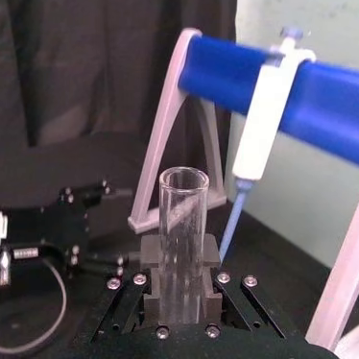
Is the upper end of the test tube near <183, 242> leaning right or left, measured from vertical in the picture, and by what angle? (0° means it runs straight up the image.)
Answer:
2 degrees right
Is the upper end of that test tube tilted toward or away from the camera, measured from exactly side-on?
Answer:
toward
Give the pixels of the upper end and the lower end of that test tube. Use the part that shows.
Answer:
<186, 167> and <179, 325>
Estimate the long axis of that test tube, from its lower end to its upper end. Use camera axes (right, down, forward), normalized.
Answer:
[0.04, -0.94, -0.33]
